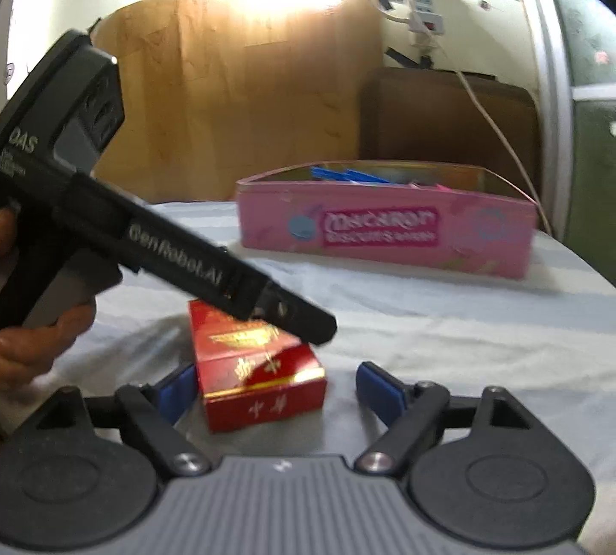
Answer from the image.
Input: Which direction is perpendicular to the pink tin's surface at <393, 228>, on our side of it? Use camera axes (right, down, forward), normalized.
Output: [-0.36, 0.42, -0.83]
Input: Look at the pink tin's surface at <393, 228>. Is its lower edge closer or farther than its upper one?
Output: Farther.
